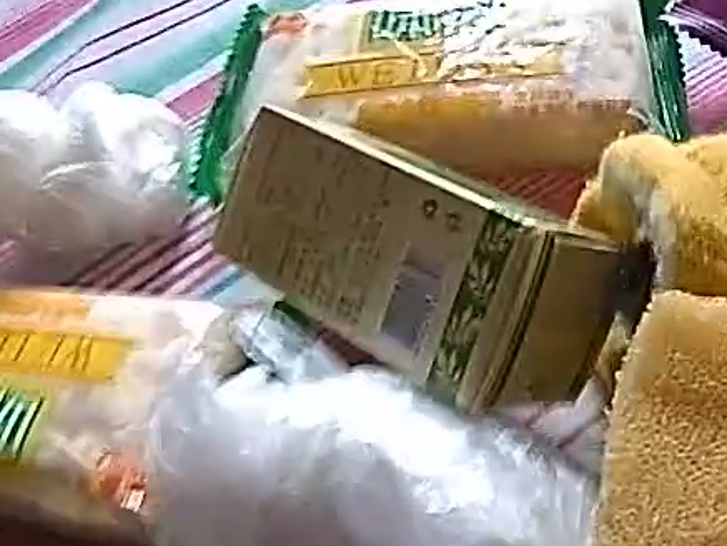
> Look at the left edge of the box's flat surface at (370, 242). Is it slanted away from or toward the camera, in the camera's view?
Away from the camera.
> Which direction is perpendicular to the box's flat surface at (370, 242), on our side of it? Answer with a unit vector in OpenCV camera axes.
[-0.65, -0.19, -0.73]
